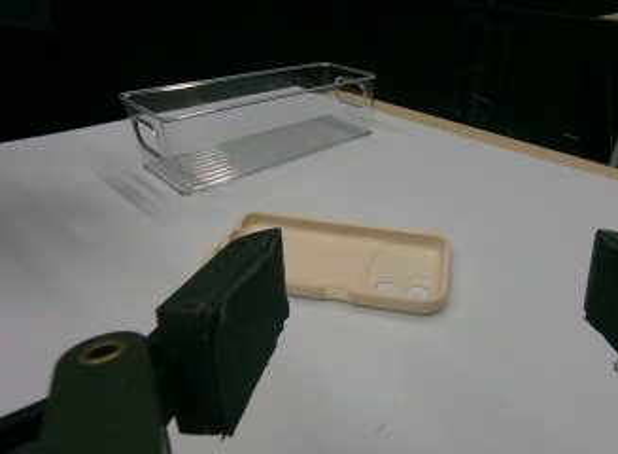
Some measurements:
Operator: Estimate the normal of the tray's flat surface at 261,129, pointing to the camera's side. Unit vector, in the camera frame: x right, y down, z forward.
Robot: x=0.62, y=0.44, z=-0.66
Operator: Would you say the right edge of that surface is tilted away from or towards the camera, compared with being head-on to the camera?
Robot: Away from the camera
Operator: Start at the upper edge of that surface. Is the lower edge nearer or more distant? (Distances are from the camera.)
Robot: More distant
